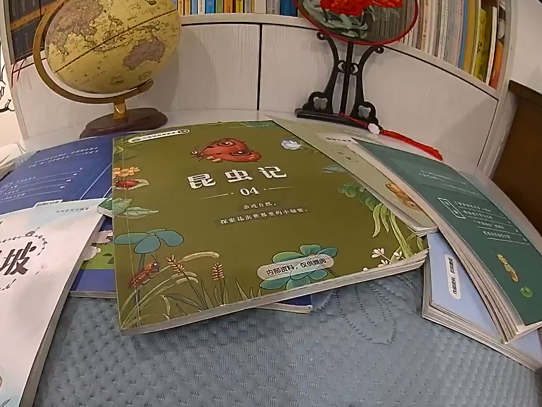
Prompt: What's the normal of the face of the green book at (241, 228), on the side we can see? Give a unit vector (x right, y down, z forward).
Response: (0.07, -0.86, -0.51)

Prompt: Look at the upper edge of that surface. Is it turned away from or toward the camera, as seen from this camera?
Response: Away

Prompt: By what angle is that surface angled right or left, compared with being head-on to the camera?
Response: Right by 1 degree

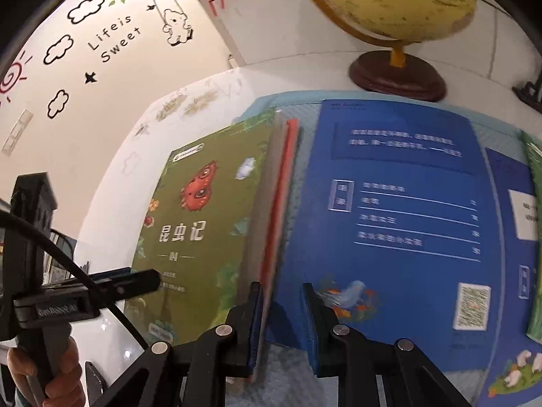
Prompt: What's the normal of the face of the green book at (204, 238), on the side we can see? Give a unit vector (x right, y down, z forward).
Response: (-0.43, -0.46, -0.78)

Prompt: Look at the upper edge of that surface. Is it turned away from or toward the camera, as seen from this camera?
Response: Away

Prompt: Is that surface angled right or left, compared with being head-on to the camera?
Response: Left

